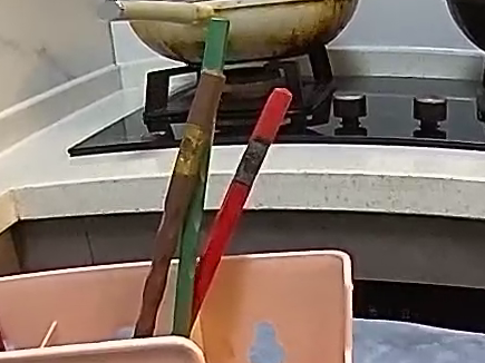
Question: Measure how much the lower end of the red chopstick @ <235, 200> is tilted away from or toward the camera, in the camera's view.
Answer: 4 degrees away from the camera

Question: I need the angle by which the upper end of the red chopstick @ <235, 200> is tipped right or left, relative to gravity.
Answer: 28 degrees right

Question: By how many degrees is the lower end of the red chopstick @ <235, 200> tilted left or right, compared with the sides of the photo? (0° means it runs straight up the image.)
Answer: 23 degrees left

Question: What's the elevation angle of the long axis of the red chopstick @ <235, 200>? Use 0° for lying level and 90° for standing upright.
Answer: 59 degrees

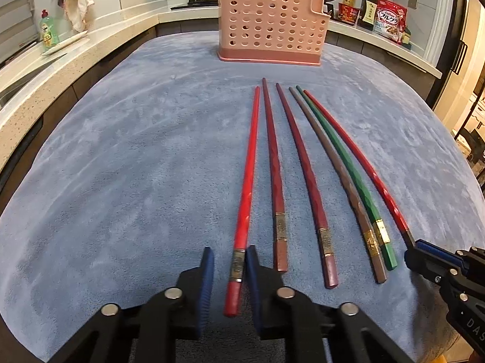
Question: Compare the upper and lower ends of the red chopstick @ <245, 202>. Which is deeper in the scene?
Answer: The upper end

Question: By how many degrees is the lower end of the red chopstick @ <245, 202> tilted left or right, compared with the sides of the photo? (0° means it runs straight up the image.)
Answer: 7 degrees left

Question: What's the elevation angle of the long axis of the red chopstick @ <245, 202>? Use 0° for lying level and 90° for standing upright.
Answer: 0 degrees

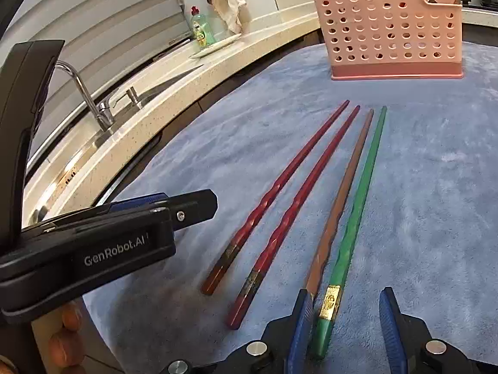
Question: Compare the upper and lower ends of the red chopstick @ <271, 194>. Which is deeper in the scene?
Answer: The upper end

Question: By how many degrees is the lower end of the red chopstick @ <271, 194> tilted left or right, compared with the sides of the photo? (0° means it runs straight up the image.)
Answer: 37 degrees left

